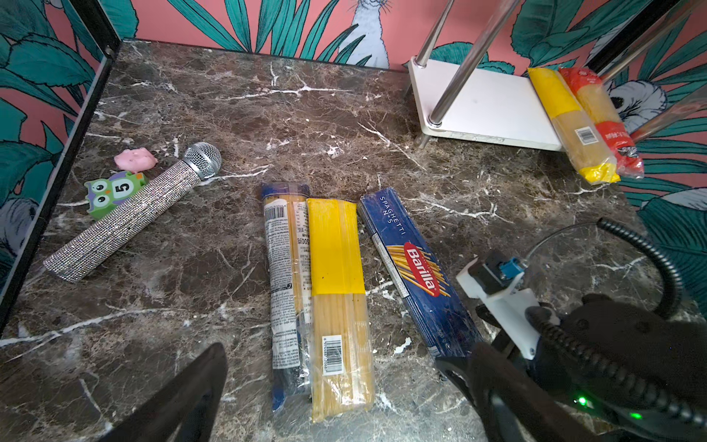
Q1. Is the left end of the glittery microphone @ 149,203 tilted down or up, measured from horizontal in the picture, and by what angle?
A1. Down by 37°

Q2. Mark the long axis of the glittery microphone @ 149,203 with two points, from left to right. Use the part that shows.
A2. 55,274 and 218,150

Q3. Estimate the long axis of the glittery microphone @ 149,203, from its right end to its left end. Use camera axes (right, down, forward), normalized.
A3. x=-0.58, y=0.69, z=-0.44

